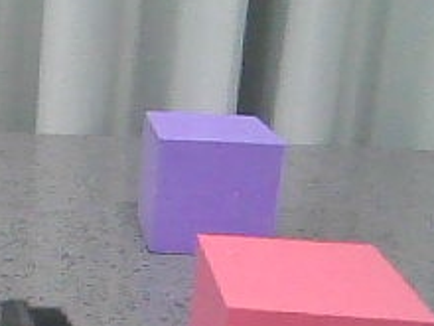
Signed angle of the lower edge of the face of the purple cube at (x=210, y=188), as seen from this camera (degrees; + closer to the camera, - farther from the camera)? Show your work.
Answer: Normal (right, down, forward): (0.19, 0.29, -0.94)
Result: -19
